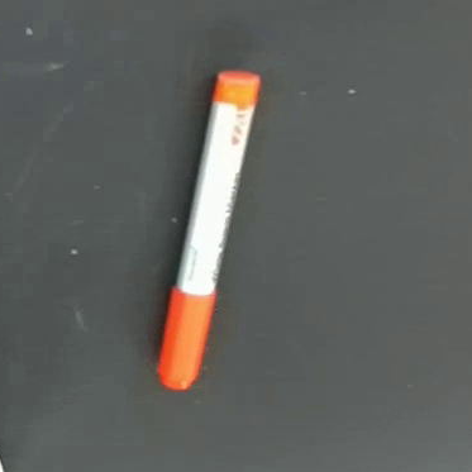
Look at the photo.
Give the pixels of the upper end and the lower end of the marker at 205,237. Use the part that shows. 240,71 and 173,388
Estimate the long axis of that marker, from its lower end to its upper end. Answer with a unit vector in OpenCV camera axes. (0.18, -0.92, -0.33)
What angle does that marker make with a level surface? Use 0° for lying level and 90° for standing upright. 0°
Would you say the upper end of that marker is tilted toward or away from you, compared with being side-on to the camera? Toward
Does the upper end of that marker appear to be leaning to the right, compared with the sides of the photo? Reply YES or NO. YES
